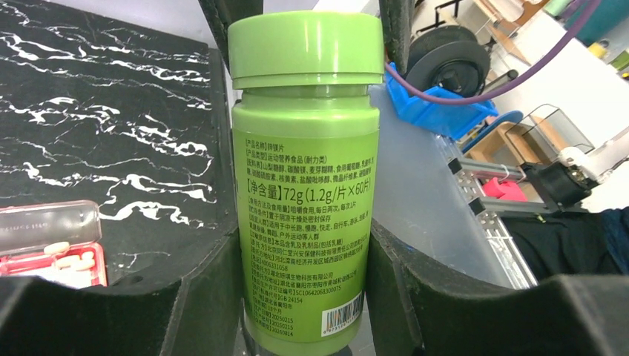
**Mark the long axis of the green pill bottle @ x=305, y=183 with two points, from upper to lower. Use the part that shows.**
x=309, y=11 and x=301, y=355

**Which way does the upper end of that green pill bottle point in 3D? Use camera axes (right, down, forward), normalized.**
(0.03, -0.94, -0.34)

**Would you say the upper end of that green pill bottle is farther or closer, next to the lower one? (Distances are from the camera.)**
closer

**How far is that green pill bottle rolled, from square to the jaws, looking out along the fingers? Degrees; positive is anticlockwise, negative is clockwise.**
-1

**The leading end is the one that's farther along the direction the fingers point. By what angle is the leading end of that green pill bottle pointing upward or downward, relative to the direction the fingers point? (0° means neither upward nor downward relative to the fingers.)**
up by 60 deg

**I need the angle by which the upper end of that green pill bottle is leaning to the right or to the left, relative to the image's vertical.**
right by 1 deg

